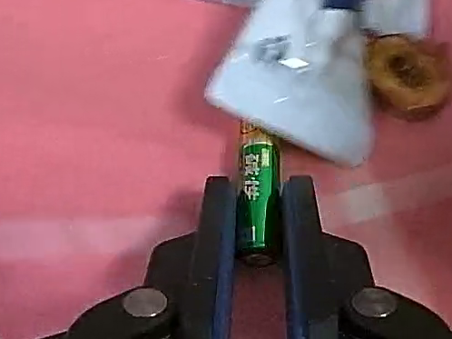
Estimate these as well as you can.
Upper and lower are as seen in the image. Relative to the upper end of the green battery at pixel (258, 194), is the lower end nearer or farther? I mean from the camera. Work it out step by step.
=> Ends: lower (257, 264); upper (259, 124)
Axis, upper to lower (right, down, forward): x=-0.05, y=0.81, z=-0.58
Result: Nearer.
